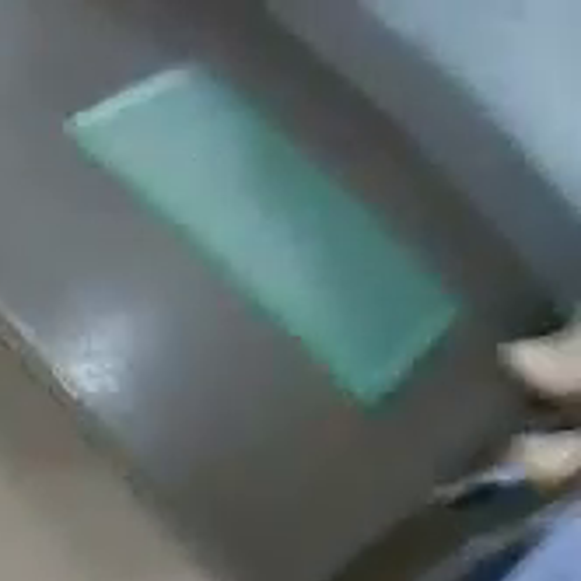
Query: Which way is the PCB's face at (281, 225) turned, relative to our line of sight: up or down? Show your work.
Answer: Normal (right, down, forward): x=0.41, y=-0.65, z=-0.64
Result: Up.
